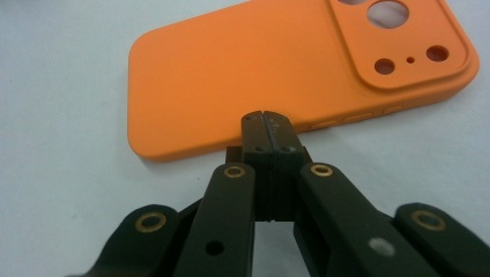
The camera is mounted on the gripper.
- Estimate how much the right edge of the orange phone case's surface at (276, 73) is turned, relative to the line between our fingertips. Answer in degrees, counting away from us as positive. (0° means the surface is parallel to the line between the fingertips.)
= -12
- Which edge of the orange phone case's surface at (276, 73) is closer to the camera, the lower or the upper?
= The lower edge
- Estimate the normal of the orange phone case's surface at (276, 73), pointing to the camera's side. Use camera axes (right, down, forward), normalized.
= (-0.20, -0.31, -0.93)
